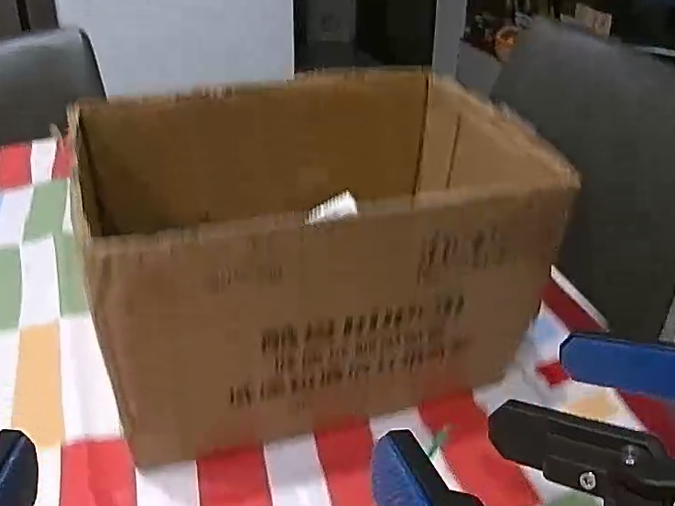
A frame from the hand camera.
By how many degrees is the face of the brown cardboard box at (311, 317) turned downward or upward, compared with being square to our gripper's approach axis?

down by 26 deg

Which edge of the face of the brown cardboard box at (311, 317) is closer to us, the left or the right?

left

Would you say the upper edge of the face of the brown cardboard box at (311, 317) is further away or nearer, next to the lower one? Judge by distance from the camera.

nearer

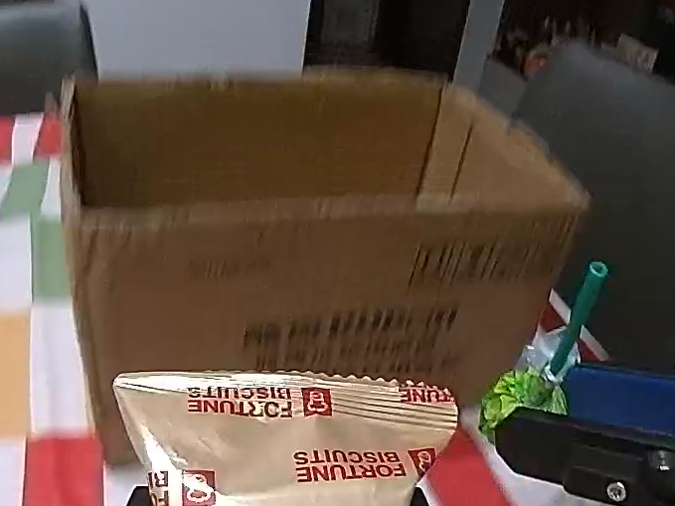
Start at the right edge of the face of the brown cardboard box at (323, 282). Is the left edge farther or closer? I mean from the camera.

closer

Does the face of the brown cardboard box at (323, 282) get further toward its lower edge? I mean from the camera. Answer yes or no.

yes

